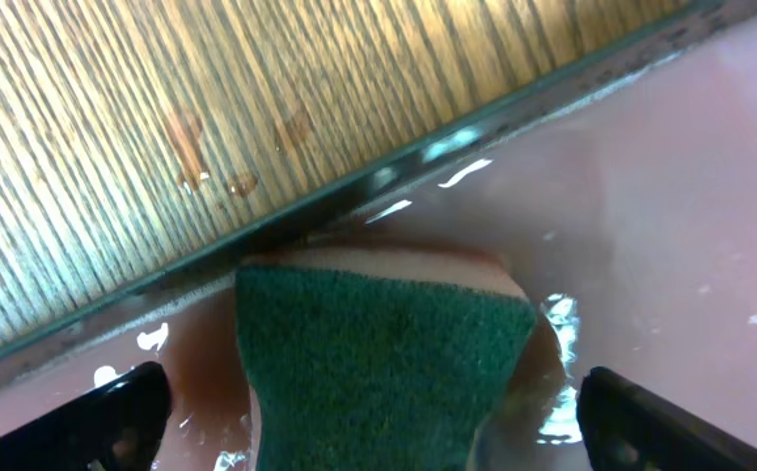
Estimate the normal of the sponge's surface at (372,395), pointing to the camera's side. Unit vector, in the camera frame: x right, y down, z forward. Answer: (-0.08, 0.21, -0.97)
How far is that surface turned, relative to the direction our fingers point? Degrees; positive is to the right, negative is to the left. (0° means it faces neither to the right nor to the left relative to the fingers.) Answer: -5
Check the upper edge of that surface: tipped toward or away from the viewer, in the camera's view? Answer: Toward the viewer.
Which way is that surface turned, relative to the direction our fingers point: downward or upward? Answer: Upward.
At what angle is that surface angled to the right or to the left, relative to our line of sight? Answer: 6° to the left.
